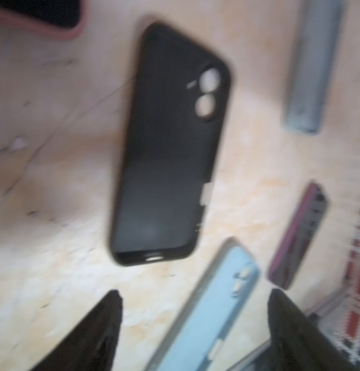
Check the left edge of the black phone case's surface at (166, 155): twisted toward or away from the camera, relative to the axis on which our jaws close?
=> Toward.
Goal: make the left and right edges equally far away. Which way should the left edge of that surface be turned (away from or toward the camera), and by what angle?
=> Turn it 30 degrees away from the camera.
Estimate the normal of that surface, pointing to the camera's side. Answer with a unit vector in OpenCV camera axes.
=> x=0.55, y=0.21, z=-0.81
